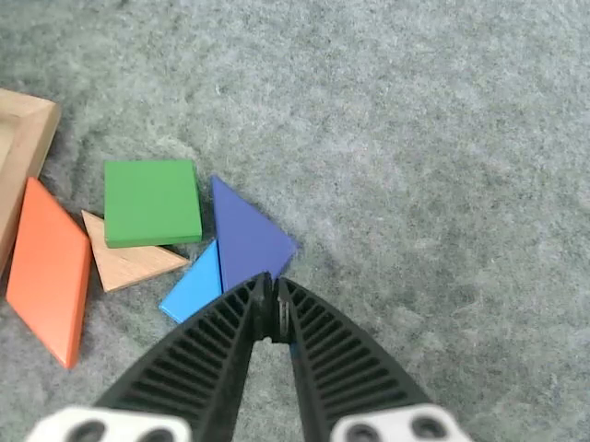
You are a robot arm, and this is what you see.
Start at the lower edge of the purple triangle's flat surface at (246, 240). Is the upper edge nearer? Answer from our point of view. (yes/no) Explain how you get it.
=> Normal (right, down, forward): x=0.18, y=-0.26, z=-0.95
Result: No
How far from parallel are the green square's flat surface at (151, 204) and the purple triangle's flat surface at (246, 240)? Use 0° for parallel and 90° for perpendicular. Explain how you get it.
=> Normal (right, down, forward): x=0.21, y=-0.36, z=-0.91
Other normal: x=0.18, y=-0.26, z=-0.95
Result: 6°
